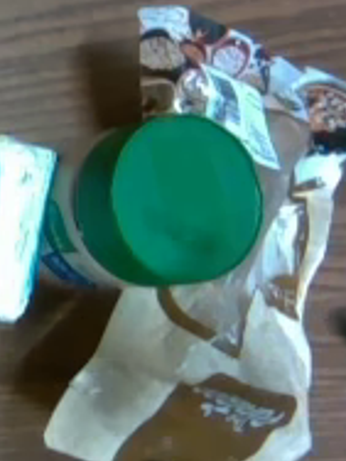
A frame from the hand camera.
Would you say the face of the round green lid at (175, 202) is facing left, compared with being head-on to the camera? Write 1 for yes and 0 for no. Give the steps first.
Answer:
Normal (right, down, forward): x=0.63, y=-0.08, z=-0.78
Result: 0
